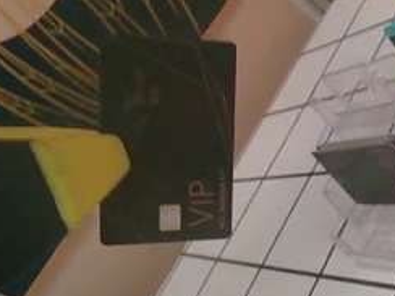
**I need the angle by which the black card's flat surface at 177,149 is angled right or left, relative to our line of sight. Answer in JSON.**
{"direction": "right", "degrees": 5}

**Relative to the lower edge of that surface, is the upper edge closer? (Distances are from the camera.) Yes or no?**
Yes.

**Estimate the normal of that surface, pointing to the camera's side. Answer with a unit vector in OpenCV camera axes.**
[0.11, 0.14, -0.98]

